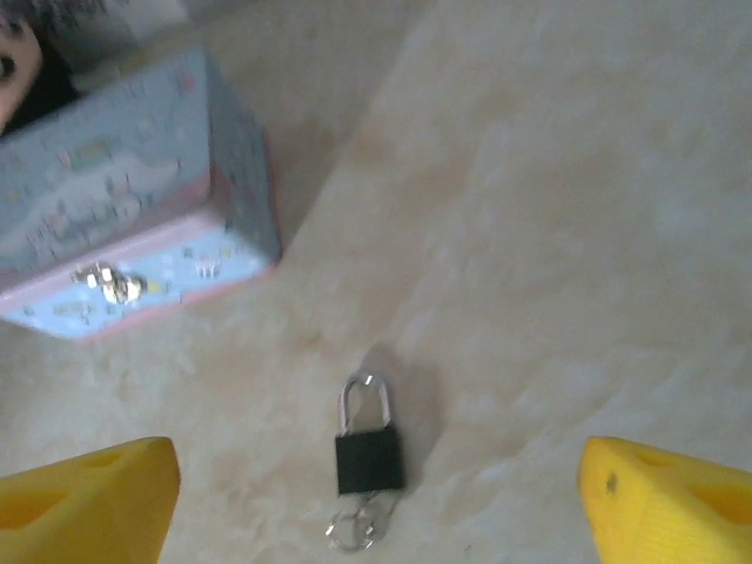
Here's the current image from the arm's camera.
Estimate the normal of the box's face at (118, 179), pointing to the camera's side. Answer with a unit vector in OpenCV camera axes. [-0.32, -0.36, -0.88]
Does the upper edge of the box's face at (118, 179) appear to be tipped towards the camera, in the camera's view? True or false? False.
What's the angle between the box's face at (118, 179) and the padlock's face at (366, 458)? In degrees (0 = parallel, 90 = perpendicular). 3°.
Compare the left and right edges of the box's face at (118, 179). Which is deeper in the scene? The left edge.
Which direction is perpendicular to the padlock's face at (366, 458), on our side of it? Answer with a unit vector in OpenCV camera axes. [-0.26, -0.37, -0.89]
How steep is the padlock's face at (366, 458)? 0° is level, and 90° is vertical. 4°.
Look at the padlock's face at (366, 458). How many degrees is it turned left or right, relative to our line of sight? 16° left.
